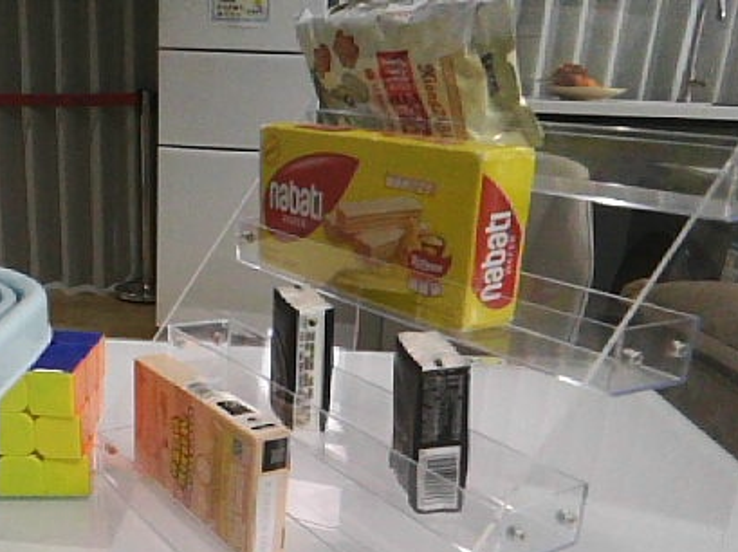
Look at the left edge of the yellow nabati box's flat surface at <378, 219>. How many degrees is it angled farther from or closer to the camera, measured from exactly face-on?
farther by 50 degrees
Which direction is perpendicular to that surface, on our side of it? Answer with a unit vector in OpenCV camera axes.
[-0.77, 0.10, -0.63]
